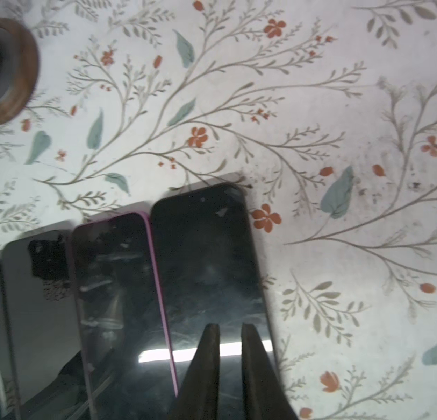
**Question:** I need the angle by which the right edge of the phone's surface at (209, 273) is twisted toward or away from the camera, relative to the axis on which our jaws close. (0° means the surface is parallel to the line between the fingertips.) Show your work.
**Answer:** Normal (right, down, forward): [-0.27, -0.01, -0.96]
Line between the fingertips: [1.00, 0.00, -0.04]
Result: 13° toward.

